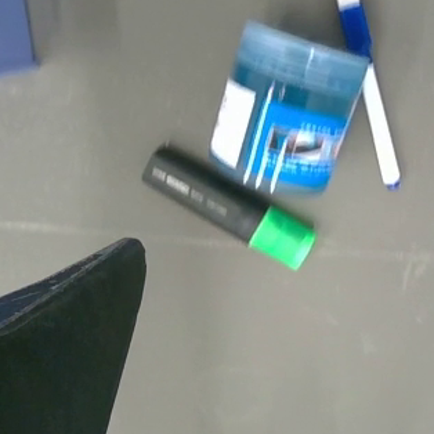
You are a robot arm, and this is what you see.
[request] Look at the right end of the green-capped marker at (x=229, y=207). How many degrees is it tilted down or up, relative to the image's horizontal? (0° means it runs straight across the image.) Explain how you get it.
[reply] Ends: right (x=308, y=253); left (x=149, y=160)
Result: 30° down
